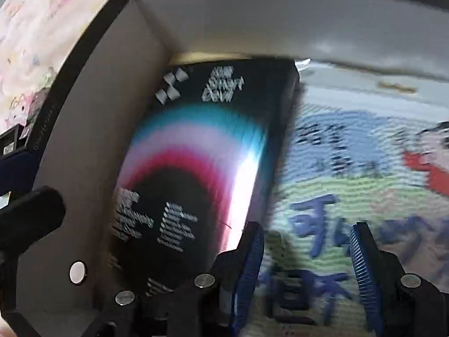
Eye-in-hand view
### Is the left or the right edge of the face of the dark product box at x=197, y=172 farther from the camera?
left

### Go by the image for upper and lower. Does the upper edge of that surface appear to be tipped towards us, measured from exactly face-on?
nope

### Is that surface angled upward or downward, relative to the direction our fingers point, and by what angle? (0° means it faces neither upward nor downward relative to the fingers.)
up by 35 degrees

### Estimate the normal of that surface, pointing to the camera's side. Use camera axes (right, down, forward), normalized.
(-0.38, -0.31, -0.87)

